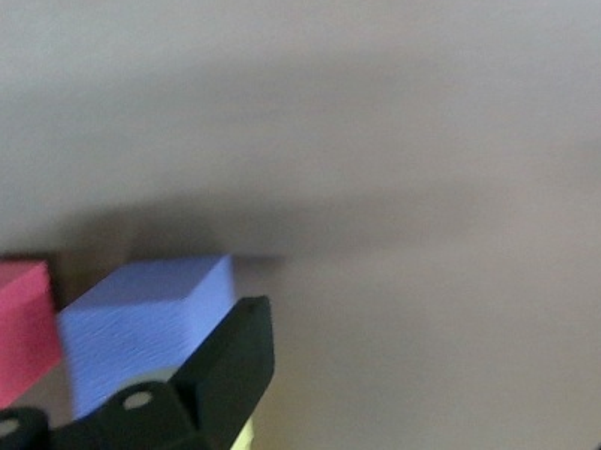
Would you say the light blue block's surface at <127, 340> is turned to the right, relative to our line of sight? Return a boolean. False
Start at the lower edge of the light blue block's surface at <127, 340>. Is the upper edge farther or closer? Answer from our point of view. Closer.
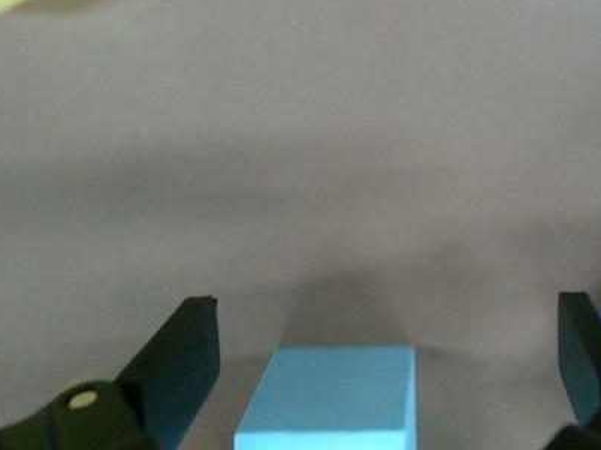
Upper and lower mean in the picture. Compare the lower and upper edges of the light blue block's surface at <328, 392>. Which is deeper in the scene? The upper edge.
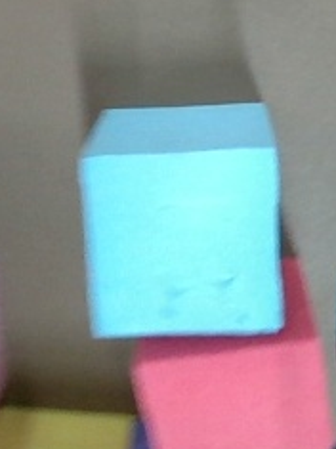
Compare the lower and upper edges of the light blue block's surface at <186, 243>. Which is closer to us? The upper edge.
